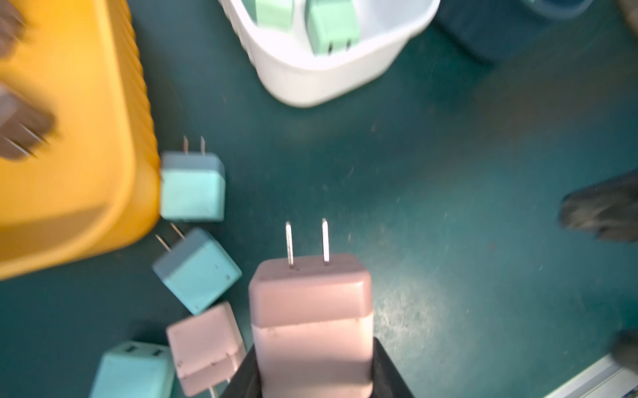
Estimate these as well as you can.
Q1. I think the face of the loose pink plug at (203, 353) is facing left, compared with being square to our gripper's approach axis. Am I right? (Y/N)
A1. N

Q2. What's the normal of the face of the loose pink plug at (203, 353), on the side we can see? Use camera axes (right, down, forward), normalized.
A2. x=0.15, y=-0.19, z=-0.97

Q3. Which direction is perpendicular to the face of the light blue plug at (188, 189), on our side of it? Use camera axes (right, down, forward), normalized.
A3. x=0.16, y=-0.22, z=-0.96

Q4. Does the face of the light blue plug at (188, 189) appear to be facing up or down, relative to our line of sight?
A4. Up

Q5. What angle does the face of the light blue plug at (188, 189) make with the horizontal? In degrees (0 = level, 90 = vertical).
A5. 3°

